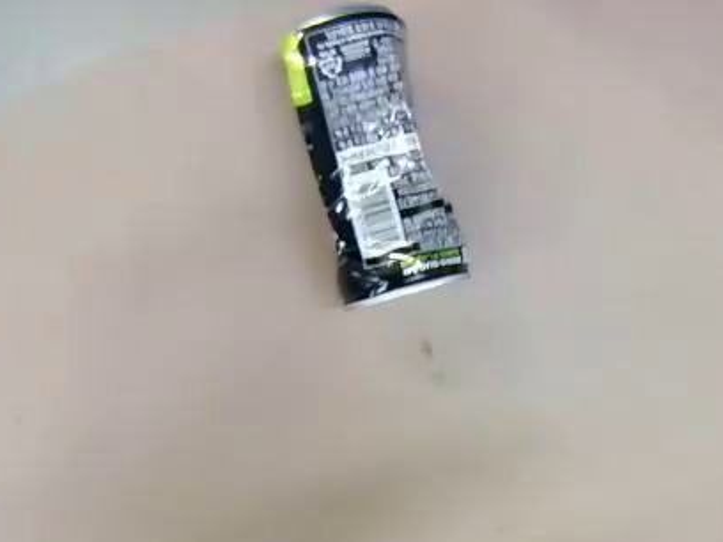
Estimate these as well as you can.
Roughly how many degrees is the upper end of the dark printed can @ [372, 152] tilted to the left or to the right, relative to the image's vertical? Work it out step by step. Ends: upper [337, 10]; lower [406, 294]
Result: 14 degrees to the left
